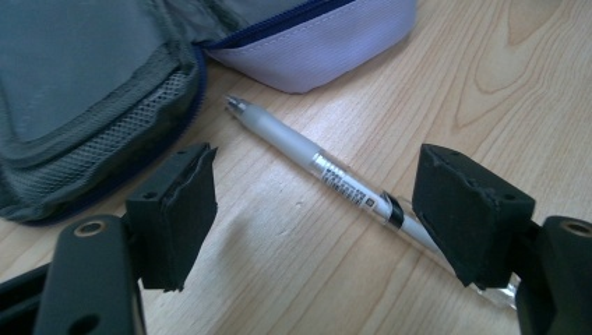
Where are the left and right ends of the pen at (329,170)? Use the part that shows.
(226,98) and (441,249)
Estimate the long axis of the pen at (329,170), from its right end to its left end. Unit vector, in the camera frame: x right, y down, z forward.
(-0.79, -0.57, 0.24)
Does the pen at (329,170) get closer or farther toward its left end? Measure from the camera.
Farther.
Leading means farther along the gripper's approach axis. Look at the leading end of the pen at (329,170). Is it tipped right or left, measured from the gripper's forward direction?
Left.
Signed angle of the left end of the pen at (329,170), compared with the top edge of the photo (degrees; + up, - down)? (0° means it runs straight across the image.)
35
